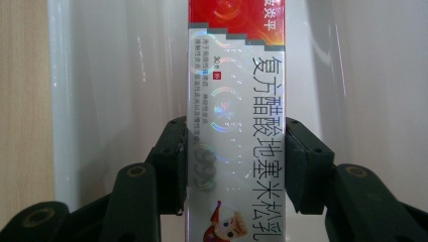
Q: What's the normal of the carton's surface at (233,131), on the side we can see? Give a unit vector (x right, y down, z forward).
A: [-0.03, -0.05, -1.00]
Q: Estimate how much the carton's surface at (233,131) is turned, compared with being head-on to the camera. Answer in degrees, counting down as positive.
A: 0
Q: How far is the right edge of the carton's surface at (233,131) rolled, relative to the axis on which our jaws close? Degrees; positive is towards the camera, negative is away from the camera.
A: 2
